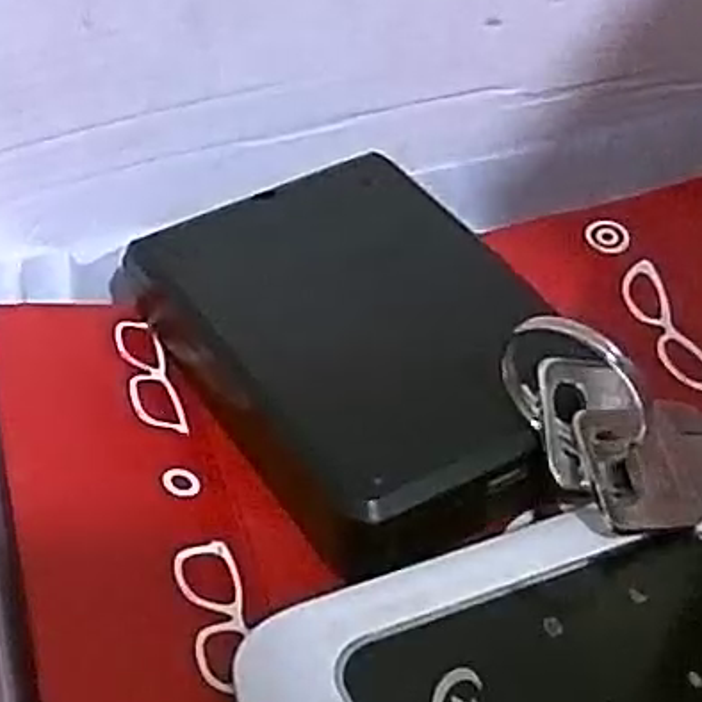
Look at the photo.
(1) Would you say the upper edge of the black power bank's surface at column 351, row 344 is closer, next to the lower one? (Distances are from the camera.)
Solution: no
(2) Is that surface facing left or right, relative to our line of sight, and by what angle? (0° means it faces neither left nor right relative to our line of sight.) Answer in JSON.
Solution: {"direction": "left", "degrees": 3}
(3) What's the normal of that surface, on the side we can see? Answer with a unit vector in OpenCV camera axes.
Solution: (-0.03, -0.71, -0.70)
